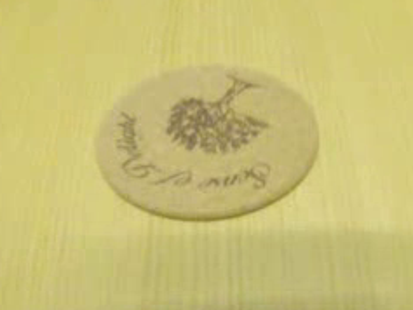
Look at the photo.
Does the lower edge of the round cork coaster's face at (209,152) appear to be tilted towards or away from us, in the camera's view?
towards us
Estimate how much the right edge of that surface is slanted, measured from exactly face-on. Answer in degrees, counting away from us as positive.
-5
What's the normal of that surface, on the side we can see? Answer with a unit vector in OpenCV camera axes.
(-0.08, -0.63, -0.77)
